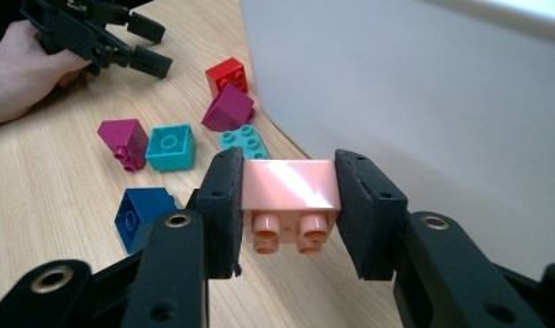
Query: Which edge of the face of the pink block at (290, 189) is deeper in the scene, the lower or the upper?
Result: Upper.
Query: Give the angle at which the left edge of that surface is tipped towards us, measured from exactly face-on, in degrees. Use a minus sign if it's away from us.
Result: 7
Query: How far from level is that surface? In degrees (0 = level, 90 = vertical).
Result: 10 deg.
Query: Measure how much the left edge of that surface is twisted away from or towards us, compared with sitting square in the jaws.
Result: Towards by 1 deg.
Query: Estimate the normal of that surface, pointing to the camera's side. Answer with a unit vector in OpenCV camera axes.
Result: [0.07, -0.53, -0.85]
